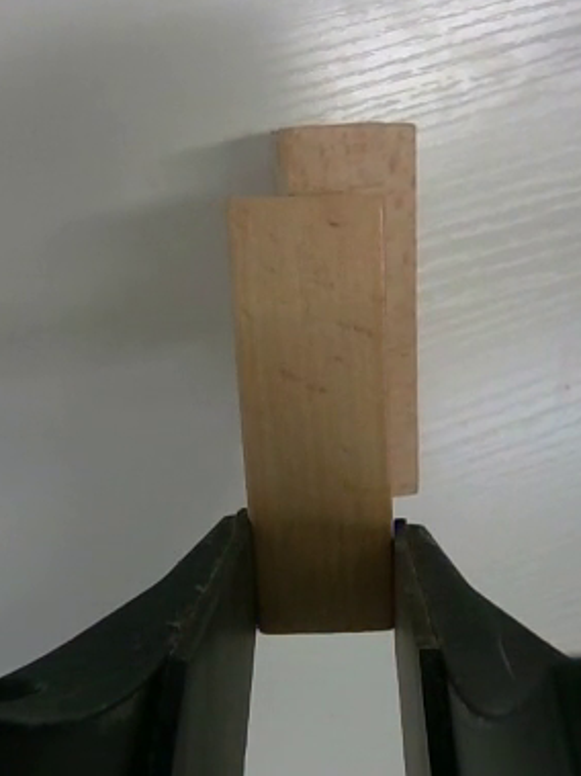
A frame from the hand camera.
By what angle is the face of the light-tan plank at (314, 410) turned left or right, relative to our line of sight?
Left by 3 degrees
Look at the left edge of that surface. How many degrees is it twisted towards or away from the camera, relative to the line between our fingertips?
0 degrees
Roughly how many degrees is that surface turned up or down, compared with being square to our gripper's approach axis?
Up by 35 degrees
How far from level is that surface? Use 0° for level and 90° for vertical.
10 degrees
